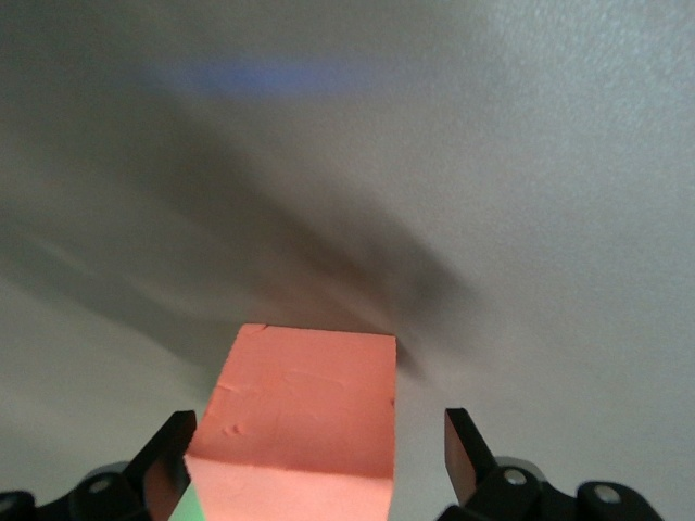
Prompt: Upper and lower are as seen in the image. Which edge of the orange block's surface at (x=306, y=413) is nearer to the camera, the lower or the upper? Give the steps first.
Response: Normal (right, down, forward): [0.00, -0.85, -0.52]
Result: The lower edge.

